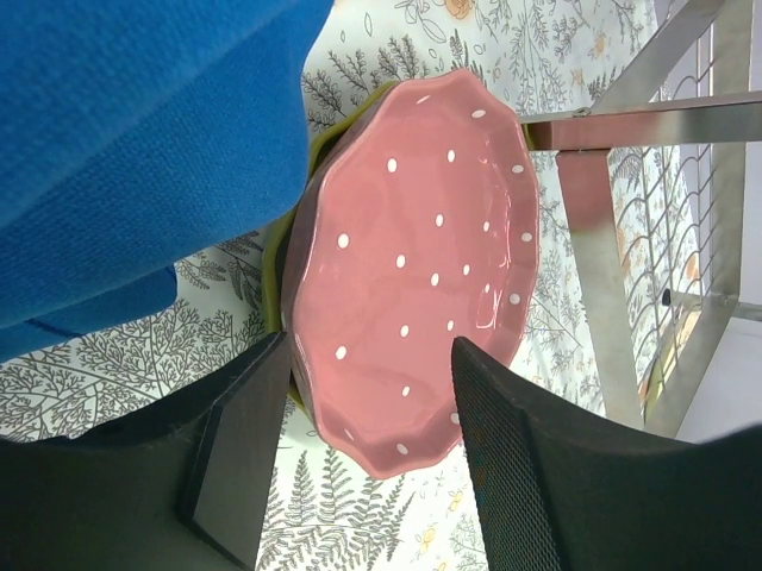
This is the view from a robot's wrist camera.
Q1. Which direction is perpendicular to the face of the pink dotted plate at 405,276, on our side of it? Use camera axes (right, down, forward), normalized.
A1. (0.72, 0.20, -0.67)

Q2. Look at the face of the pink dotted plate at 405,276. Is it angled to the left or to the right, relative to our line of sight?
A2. Right.

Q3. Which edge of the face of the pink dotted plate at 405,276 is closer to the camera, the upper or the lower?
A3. Upper.

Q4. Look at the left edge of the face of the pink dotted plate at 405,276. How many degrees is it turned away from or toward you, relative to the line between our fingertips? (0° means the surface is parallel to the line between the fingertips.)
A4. 45 deg toward.

